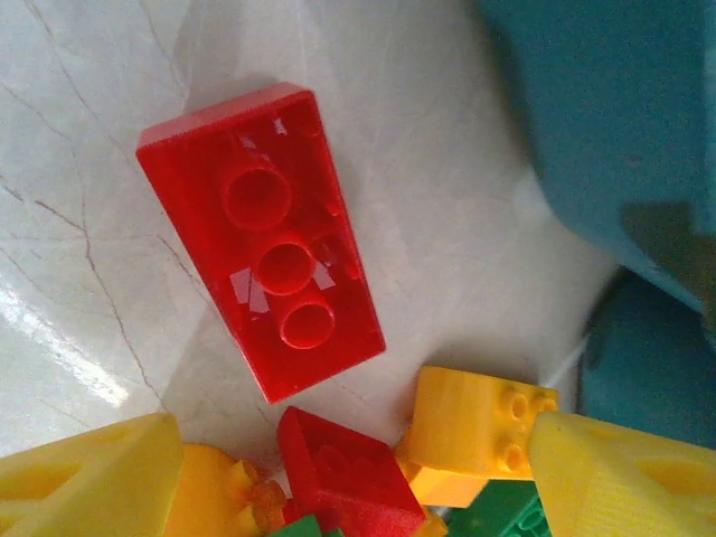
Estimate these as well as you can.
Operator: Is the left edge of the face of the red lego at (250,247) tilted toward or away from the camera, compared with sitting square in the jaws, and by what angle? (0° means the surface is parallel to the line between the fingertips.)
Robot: Toward by 24 deg.
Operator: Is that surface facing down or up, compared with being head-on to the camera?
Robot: Down.
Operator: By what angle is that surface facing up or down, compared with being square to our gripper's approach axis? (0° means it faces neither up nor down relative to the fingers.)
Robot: Down by 1 deg.
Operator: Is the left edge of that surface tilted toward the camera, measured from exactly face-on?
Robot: Yes.
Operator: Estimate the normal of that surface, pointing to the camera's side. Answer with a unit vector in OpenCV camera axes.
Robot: [0.42, 0.41, -0.81]
